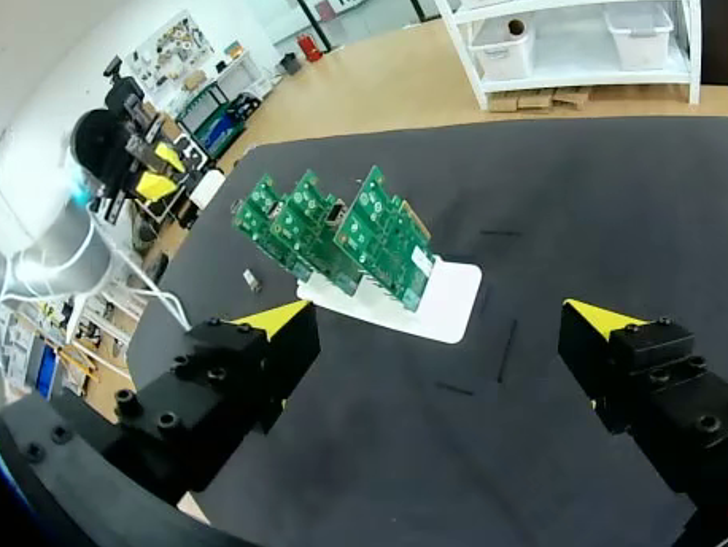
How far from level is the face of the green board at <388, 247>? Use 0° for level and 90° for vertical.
89 deg
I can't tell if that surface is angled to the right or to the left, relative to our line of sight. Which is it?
Right
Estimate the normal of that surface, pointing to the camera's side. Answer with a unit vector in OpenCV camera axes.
x=0.72, y=0.14, z=-0.68
